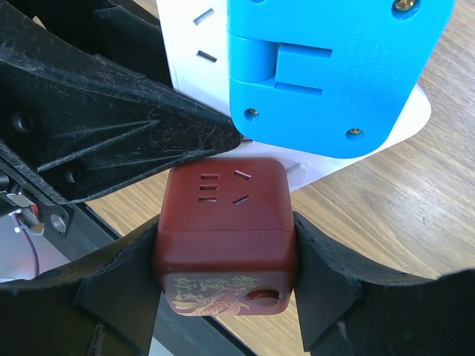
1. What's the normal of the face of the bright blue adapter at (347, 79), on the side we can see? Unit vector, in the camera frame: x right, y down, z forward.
(-0.25, 0.75, -0.61)
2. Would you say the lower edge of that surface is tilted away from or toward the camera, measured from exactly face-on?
Away
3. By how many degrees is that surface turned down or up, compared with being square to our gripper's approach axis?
1 degree down
